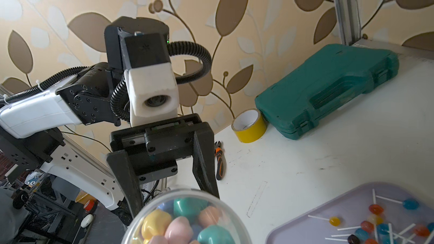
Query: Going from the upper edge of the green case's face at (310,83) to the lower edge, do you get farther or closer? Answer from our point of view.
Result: closer
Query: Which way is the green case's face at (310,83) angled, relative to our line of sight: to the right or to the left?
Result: left
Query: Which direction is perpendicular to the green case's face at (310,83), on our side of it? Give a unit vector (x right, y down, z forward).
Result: [-0.50, -0.70, -0.51]
